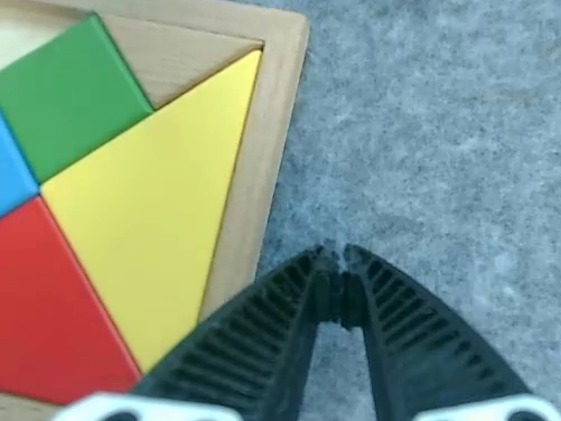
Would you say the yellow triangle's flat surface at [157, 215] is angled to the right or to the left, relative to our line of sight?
left
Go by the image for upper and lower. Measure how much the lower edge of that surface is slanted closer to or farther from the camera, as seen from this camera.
closer by 5°
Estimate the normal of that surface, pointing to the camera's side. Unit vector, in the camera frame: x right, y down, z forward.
(-0.17, -0.09, -0.98)
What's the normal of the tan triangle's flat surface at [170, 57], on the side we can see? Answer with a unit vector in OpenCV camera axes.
(-0.18, -0.11, -0.98)
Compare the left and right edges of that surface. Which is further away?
left
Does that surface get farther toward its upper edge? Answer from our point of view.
yep
